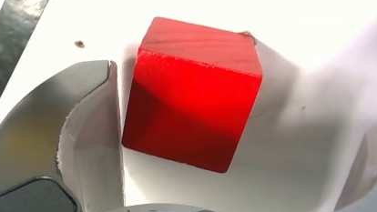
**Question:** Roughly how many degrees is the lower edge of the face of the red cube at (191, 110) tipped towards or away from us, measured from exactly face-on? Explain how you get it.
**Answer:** Normal (right, down, forward): x=-0.06, y=0.38, z=-0.92
Result: away by 23 deg

